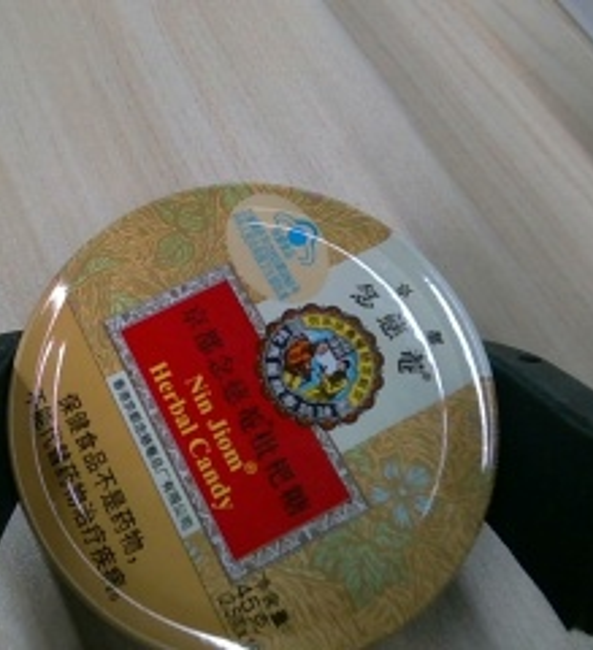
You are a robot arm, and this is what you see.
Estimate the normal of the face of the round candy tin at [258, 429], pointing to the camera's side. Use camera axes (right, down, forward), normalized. x=0.16, y=-0.28, z=-0.95
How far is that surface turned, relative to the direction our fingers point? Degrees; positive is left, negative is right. 2
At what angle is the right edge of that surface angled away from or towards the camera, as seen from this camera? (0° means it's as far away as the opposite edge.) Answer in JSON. {"direction": "away", "degrees": 6}
